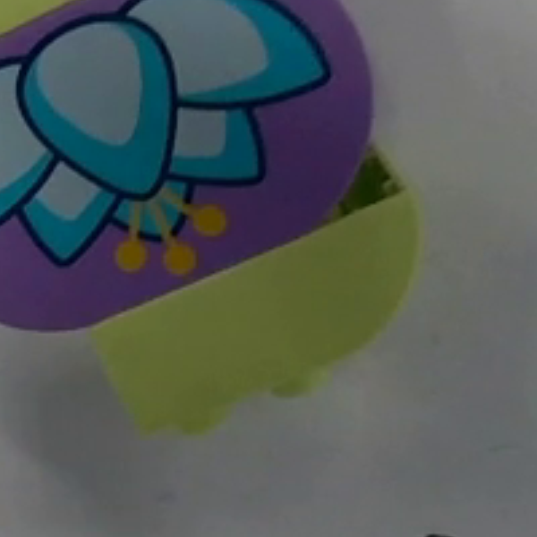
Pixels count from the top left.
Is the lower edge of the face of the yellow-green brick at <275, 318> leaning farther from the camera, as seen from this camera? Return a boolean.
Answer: True
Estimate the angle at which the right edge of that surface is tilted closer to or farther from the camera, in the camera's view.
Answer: 7 degrees farther from the camera
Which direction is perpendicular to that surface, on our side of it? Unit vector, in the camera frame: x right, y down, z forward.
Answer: [0.11, 0.33, -0.94]
